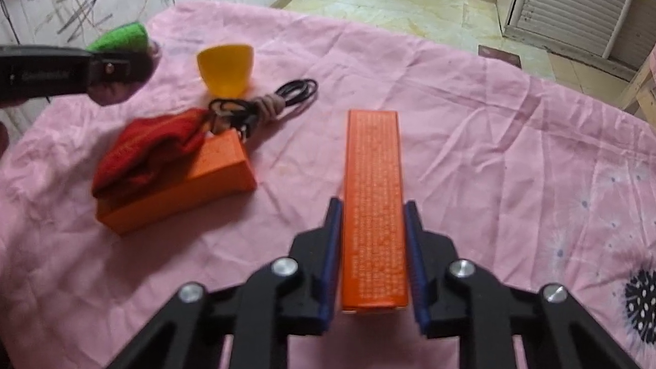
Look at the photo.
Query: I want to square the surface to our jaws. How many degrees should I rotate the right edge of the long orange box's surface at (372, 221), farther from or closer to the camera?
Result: Turn it closer to the camera by 2°
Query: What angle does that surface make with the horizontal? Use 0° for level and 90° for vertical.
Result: 2°
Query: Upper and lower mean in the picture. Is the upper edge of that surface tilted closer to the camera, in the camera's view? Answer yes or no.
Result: No
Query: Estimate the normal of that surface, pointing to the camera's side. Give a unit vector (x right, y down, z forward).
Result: x=-0.08, y=-0.49, z=-0.87
